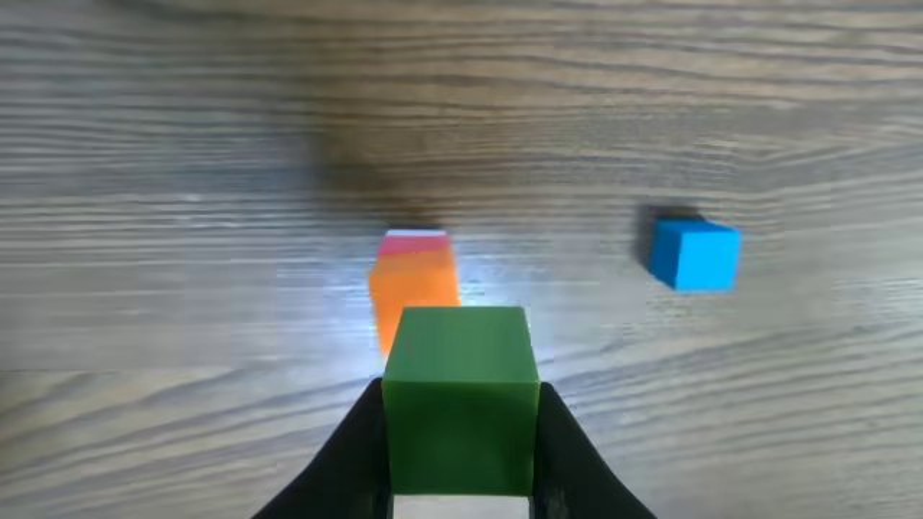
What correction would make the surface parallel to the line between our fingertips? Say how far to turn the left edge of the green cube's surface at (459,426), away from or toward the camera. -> 0 deg.
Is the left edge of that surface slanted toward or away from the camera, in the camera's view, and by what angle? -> Away by 1 deg.
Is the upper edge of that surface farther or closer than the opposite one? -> Closer.
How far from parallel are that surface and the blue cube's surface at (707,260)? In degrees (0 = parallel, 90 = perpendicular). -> 2 deg.
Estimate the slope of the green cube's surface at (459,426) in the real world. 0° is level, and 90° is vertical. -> 5 deg.
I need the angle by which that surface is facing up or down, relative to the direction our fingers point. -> Up by 16 deg.
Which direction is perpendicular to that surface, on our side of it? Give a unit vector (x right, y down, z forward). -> (-0.01, 0.21, -0.98)
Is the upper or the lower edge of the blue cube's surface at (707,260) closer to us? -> Upper.
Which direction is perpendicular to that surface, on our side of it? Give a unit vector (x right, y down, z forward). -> (0.02, 0.22, -0.98)
